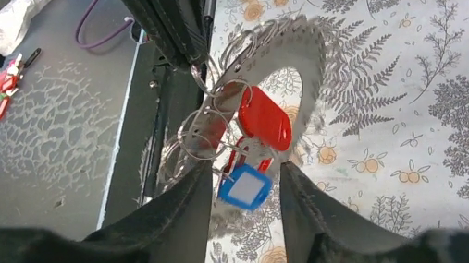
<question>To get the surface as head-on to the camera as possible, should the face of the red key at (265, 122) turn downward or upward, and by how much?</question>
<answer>Turn it 1 deg down.</answer>
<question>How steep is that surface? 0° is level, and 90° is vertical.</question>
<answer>79 deg.</answer>
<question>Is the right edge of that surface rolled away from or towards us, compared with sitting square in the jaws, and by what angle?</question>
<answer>51 deg away.</answer>
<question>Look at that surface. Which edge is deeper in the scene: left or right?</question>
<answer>Right.</answer>
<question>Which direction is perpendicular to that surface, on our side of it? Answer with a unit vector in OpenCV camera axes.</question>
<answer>x=0.74, y=0.00, z=-0.67</answer>
